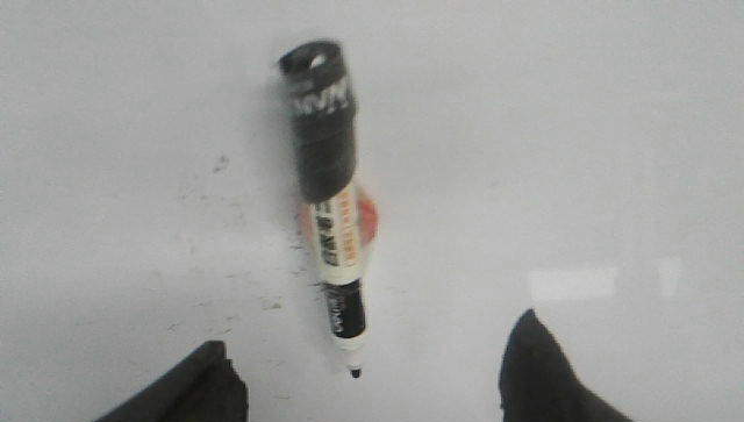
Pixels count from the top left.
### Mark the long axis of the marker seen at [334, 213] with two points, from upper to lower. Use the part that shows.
[313, 41] and [353, 377]

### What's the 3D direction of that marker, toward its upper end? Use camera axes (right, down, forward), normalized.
x=-0.05, y=-0.81, z=-0.58

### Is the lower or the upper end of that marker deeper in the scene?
the lower end

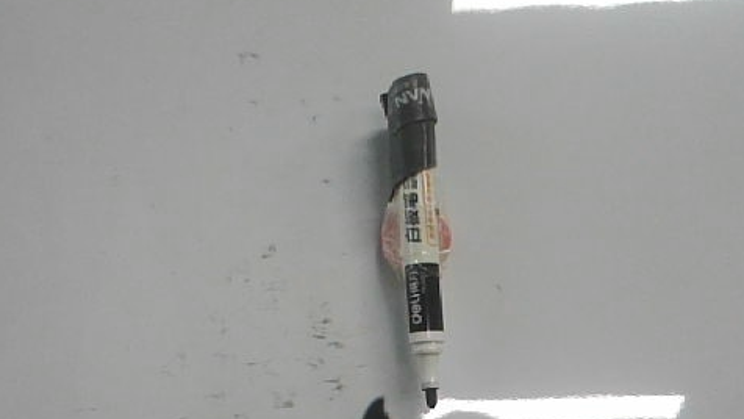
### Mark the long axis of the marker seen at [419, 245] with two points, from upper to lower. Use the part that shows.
[407, 74] and [431, 407]

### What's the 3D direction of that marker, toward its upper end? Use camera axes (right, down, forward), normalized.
x=-0.07, y=-0.98, z=0.18

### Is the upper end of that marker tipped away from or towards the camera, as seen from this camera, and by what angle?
8° away from the camera

